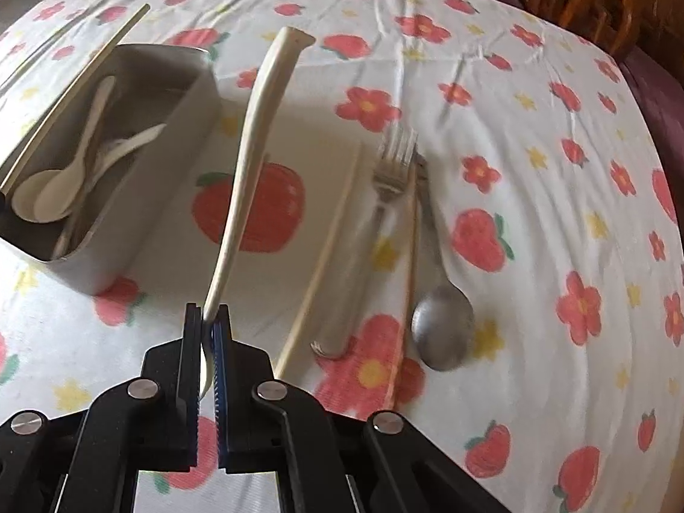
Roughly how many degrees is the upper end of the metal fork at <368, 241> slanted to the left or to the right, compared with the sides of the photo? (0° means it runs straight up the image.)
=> To the right by 20°.
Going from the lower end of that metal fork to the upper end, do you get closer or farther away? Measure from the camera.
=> Farther away.
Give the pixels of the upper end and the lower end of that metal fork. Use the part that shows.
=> <403, 124> and <321, 355>
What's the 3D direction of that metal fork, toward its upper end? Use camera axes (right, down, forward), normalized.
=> [0.34, -0.83, 0.44]
